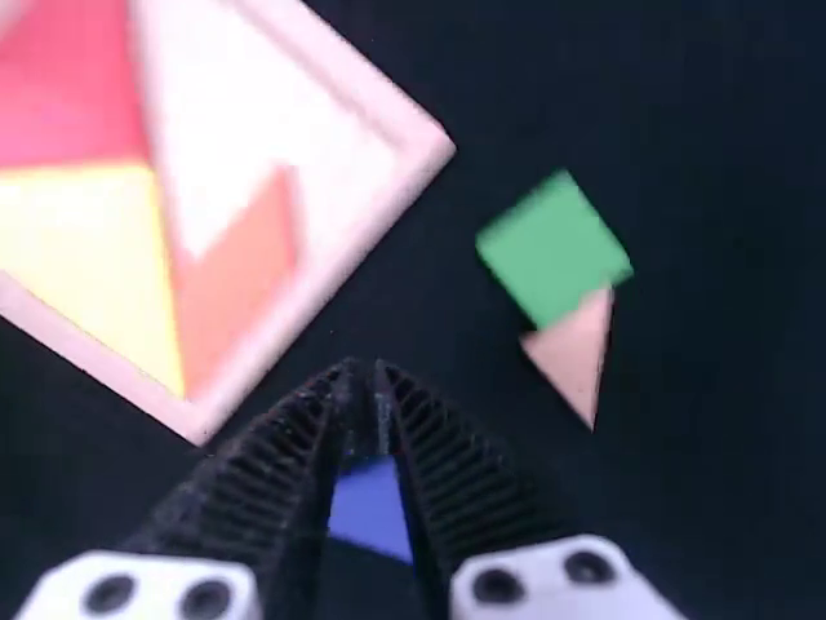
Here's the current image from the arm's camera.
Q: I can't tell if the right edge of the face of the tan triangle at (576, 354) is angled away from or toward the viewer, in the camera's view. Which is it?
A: Away.
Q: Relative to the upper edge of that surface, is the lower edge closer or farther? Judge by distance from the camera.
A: Farther.
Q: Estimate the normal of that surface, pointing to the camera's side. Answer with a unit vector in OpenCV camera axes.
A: [0.14, 0.21, -0.97]
